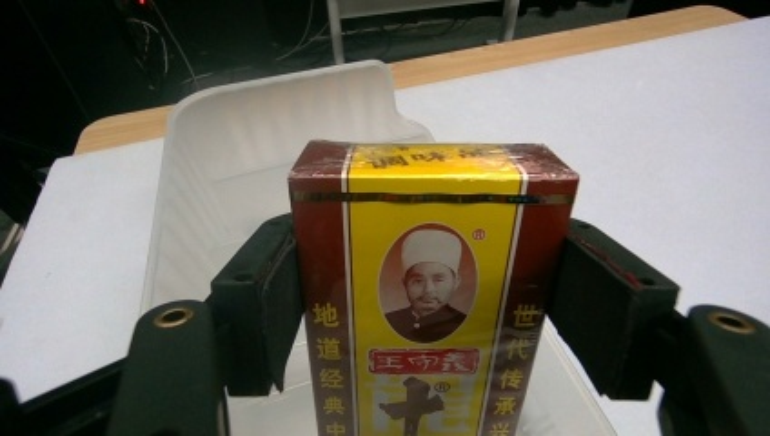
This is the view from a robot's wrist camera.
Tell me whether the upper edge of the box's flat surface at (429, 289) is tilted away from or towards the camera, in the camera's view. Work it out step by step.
Normal (right, down, forward): (0.00, 0.38, -0.92)
Result: towards
